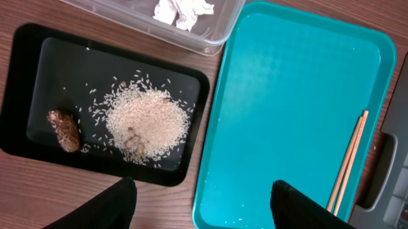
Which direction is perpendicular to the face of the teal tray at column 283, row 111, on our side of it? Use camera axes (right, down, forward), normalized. x=0.11, y=0.14, z=-0.98
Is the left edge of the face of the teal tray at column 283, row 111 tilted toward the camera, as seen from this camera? Yes
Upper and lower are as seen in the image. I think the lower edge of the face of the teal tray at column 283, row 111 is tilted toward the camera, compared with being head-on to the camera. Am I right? No
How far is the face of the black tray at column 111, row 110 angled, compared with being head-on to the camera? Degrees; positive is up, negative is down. -7
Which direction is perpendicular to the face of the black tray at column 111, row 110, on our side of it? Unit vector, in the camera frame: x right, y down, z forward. x=0.11, y=0.13, z=-0.99
